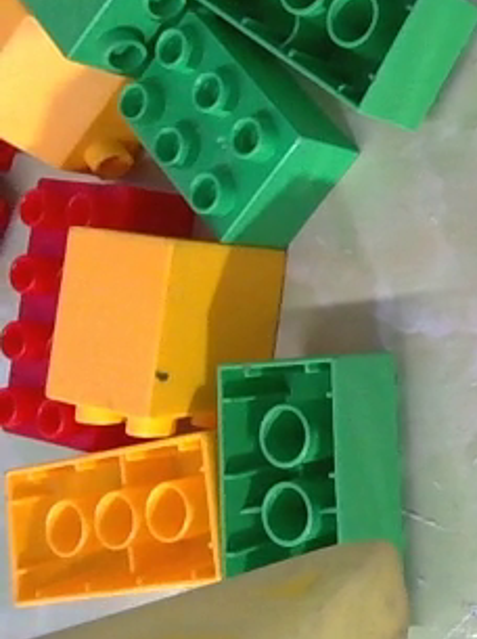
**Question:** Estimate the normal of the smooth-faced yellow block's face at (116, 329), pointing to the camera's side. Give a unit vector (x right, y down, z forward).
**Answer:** x=-0.71, y=-0.02, z=-0.70

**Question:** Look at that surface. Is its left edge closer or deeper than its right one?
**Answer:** deeper

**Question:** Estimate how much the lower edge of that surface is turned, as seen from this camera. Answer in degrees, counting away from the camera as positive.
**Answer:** -2

